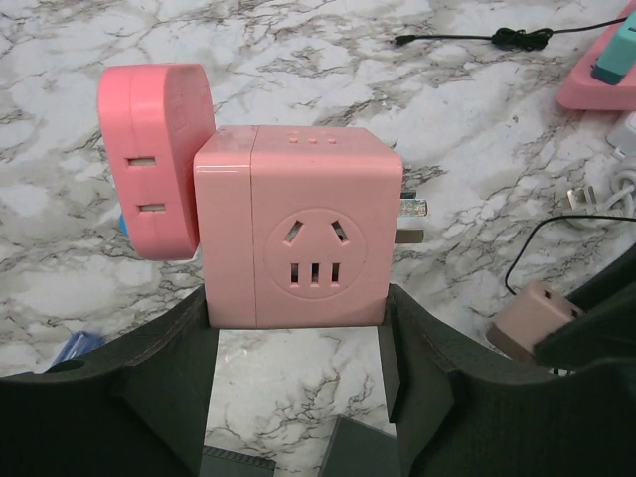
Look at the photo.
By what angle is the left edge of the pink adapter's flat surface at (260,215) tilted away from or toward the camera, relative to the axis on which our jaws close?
toward by 6 degrees
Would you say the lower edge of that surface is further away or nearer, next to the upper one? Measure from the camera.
further away
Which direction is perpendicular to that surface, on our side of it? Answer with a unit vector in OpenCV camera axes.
[0.10, 0.42, -0.90]
